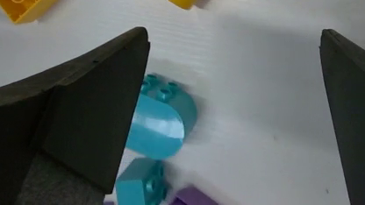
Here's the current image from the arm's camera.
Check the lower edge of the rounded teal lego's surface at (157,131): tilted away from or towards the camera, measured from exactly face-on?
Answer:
Away
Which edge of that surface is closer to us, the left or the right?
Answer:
Right
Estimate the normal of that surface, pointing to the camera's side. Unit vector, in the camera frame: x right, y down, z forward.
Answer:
(-0.28, 0.33, -0.90)
